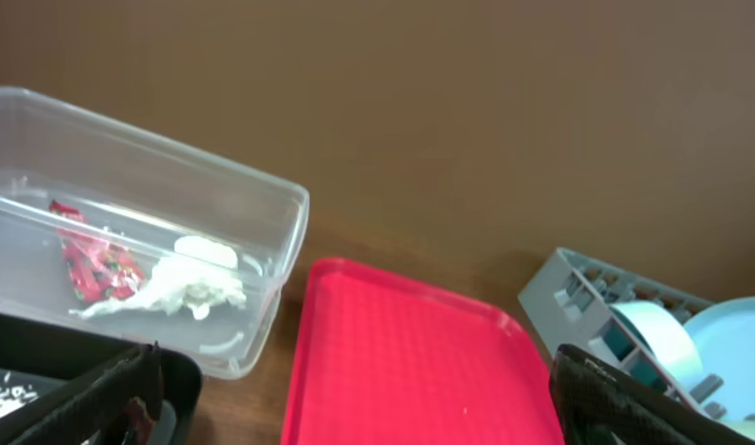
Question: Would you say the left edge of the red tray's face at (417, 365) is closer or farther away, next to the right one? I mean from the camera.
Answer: Closer

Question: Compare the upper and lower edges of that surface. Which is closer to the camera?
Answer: Lower

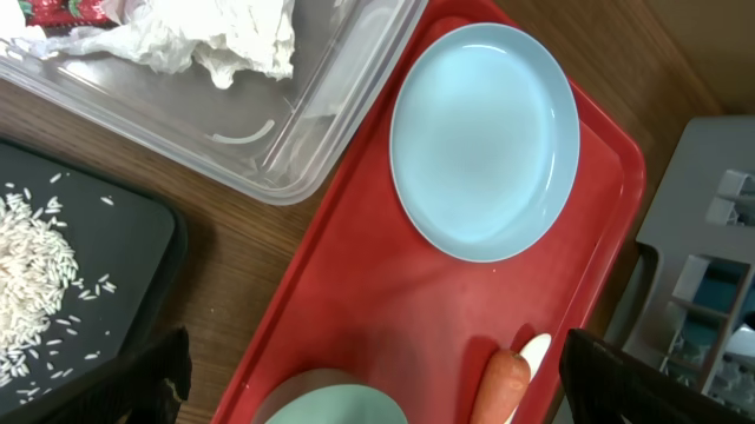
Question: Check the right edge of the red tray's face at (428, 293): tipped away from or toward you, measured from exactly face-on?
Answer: Away

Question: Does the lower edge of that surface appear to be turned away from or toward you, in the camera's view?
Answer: Away

